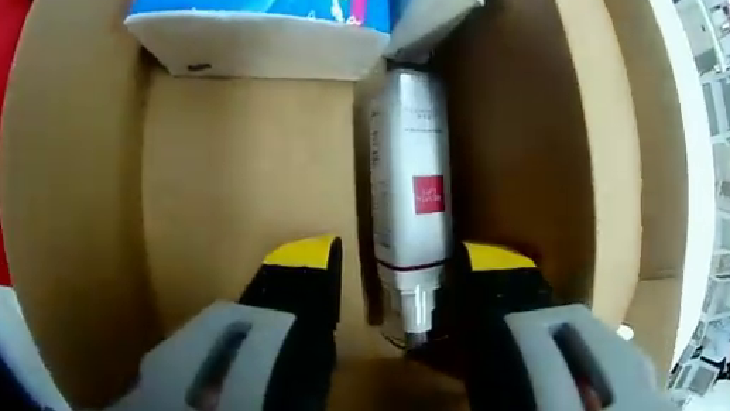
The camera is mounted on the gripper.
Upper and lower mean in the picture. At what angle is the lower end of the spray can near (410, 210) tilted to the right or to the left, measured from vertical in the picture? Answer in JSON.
{"direction": "right", "degrees": 1}
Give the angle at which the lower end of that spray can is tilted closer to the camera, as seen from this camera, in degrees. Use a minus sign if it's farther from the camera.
-8
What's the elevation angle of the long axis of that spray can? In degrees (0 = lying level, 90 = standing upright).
1°
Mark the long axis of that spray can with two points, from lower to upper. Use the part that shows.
(410, 348) and (407, 69)
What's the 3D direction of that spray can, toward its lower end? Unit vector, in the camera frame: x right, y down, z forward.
[0.01, 1.00, 0.09]
